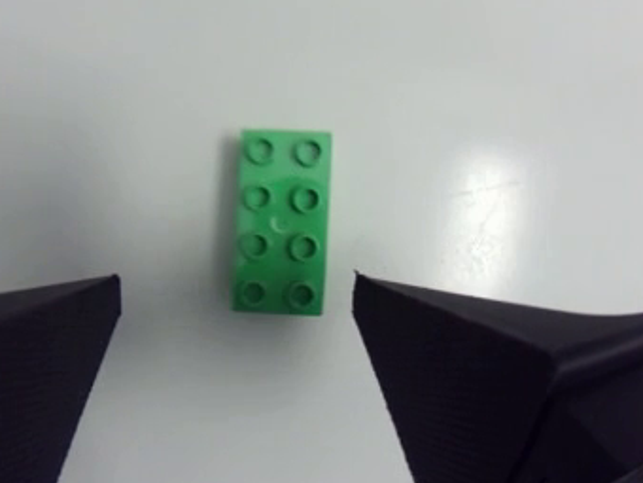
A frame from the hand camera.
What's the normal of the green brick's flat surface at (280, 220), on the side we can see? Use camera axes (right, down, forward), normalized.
x=0.10, y=0.02, z=-0.99
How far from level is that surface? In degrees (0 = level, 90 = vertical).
3°
